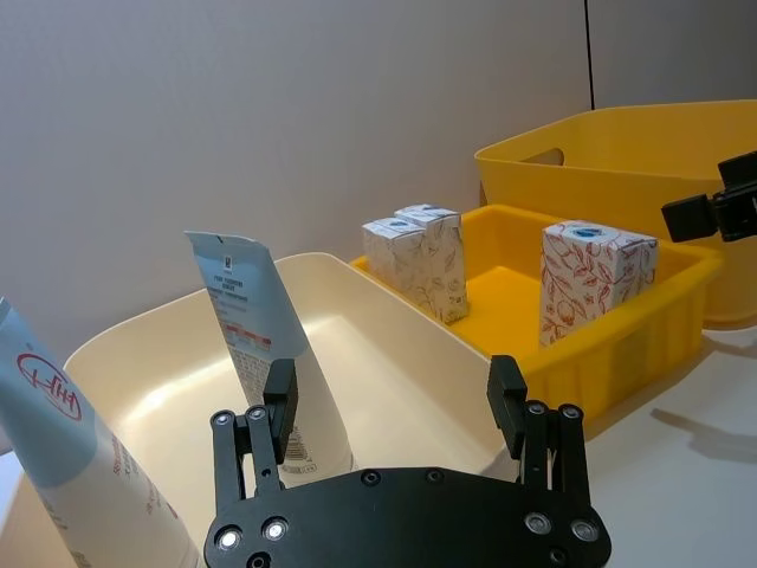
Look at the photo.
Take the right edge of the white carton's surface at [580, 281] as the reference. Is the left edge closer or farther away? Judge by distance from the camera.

farther away

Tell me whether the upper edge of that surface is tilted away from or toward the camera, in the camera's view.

toward the camera

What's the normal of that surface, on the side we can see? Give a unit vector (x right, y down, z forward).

[-0.89, 0.28, -0.36]

